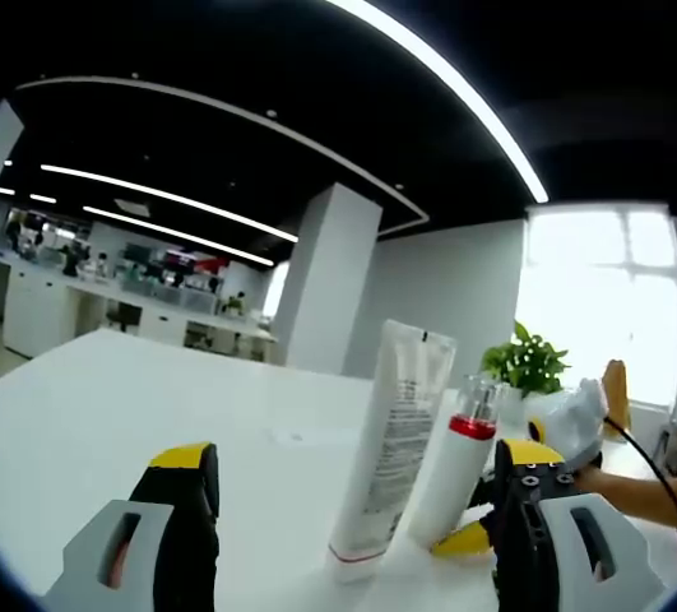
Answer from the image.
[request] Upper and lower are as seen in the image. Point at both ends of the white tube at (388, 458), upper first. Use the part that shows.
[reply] (423, 328) and (340, 581)
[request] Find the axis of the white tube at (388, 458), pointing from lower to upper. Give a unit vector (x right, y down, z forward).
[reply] [0.26, -0.95, 0.16]
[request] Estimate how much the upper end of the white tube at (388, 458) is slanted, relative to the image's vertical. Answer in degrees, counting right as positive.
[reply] 18
